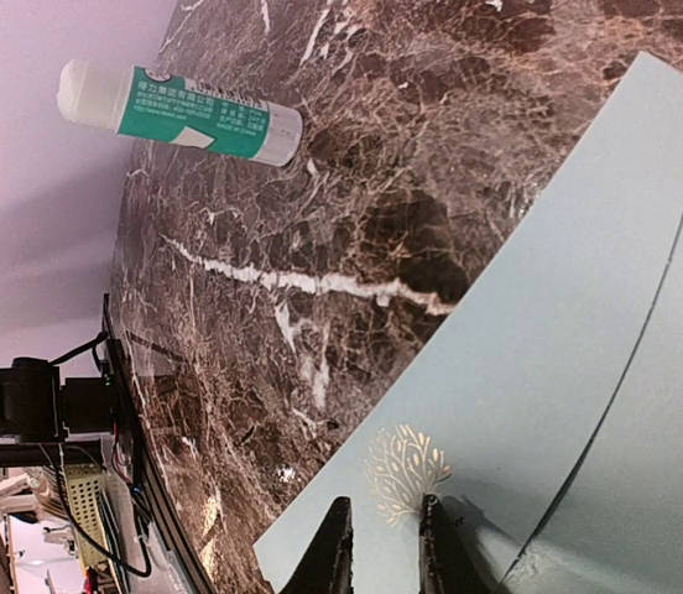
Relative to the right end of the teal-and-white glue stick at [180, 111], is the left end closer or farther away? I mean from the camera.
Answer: Closer.
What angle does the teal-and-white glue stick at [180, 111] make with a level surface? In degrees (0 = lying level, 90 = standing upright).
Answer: 89°.
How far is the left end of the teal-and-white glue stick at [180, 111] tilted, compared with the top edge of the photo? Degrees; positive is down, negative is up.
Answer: -12
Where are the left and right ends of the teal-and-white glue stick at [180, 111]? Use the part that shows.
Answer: [57, 88] and [299, 141]
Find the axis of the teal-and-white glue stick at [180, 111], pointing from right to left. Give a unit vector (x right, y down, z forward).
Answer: [-0.79, -0.04, -0.61]
